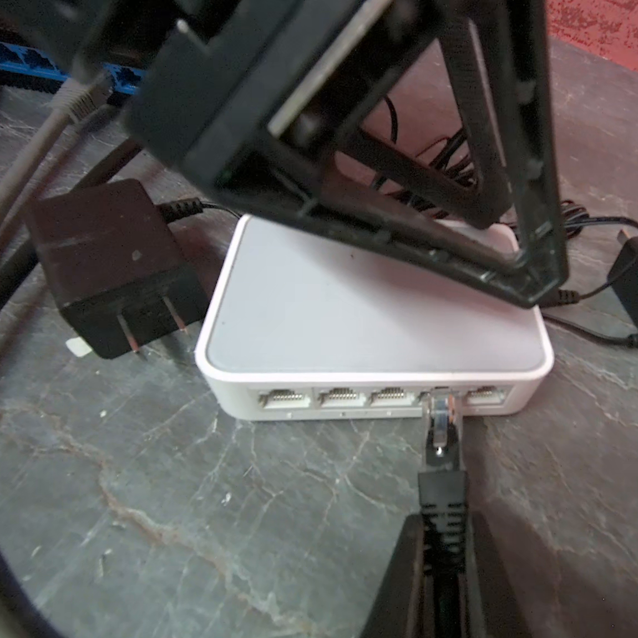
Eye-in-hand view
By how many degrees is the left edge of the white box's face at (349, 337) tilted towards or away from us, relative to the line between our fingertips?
9° towards.
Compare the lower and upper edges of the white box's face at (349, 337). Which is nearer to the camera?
Lower.
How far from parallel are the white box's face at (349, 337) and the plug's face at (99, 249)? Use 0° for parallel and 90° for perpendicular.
1°.
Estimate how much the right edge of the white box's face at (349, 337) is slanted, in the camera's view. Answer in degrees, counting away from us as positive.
-2
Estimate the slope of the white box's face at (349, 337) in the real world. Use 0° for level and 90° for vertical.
2°.
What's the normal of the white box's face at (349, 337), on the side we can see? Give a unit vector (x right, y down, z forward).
x=-0.09, y=-0.59, z=-0.80
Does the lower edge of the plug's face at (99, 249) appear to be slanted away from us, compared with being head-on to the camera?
No.
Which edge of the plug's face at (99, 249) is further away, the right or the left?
Left.
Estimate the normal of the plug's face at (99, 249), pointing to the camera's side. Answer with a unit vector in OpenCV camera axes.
x=-0.08, y=-0.59, z=-0.81
